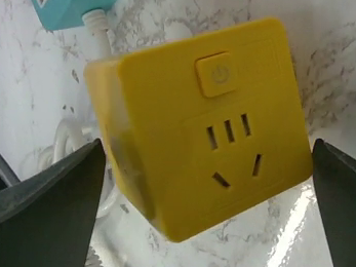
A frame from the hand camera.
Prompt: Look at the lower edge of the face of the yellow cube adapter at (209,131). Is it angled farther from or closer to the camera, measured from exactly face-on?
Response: farther

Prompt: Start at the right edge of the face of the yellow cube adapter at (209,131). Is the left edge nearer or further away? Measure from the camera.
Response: nearer

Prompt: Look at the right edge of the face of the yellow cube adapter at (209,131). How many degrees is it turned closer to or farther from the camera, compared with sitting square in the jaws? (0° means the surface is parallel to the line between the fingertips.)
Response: farther by 21 degrees

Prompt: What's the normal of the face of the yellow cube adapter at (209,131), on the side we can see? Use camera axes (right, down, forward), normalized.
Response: [0.28, 0.16, -0.95]

